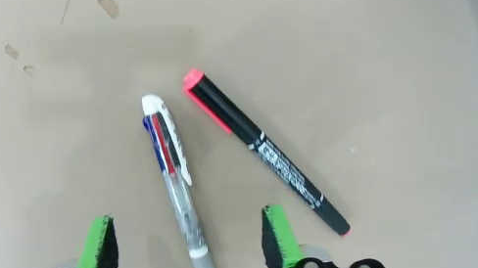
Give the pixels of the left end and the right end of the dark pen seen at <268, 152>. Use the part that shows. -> <186, 75> and <347, 232>
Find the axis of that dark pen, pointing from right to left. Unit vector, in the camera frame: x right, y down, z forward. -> (-0.70, -0.66, -0.27)
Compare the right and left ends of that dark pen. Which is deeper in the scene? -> The right end
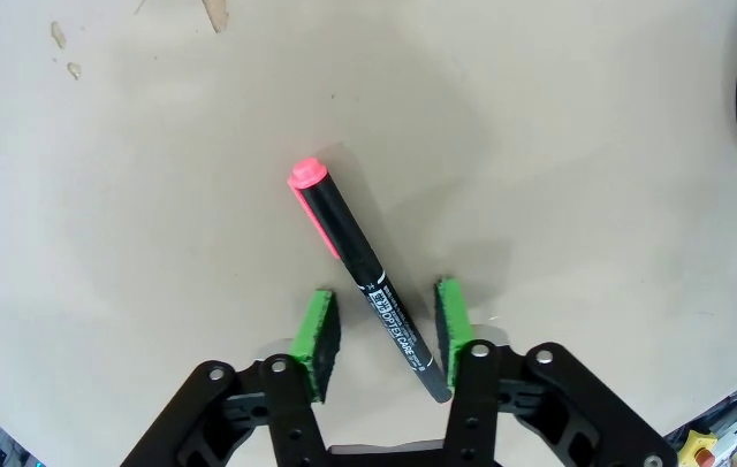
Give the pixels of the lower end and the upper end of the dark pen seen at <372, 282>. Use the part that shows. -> <447, 400> and <299, 162>
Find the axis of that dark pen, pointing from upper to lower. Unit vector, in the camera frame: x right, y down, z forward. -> (0.43, 0.76, 0.49)
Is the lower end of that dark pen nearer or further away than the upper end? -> Further away
